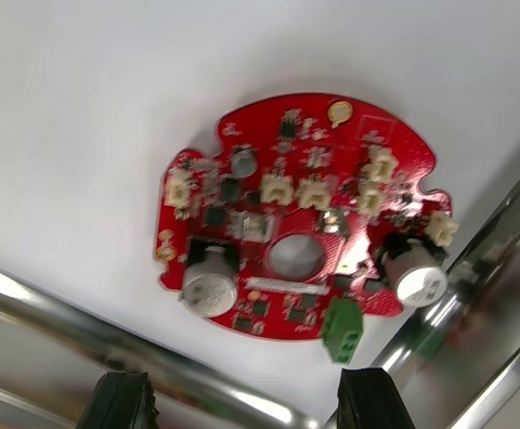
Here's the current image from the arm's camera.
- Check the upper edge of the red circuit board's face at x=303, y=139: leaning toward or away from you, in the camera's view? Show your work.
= Normal (right, down, forward): [0.06, 0.50, -0.86]
Result: Toward me
